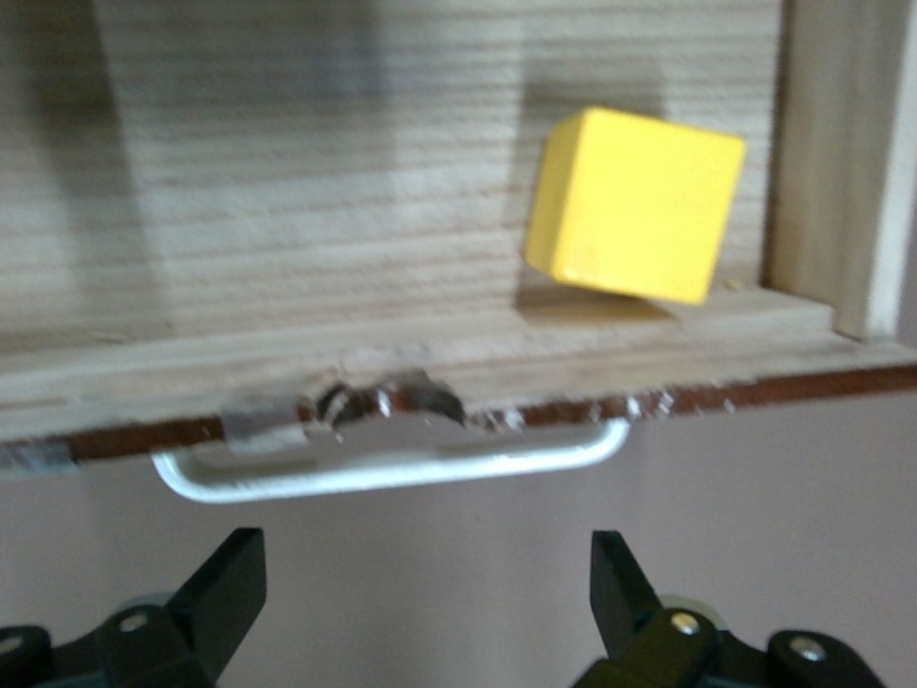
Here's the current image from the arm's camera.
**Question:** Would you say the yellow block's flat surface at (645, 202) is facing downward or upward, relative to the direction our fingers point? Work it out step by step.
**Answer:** Normal (right, down, forward): (0.06, 0.22, -0.97)
Fingers: (0.01, -0.08, 1.00)
Result: downward

